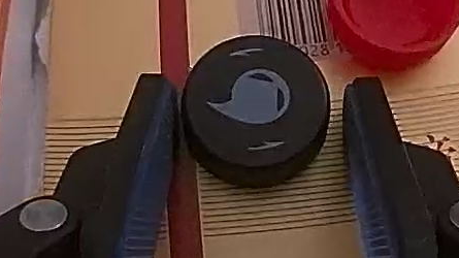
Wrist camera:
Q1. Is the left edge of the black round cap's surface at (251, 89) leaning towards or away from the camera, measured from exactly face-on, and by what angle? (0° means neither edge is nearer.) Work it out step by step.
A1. Normal (right, down, forward): x=-0.02, y=-0.35, z=-0.94
Result: 0 degrees

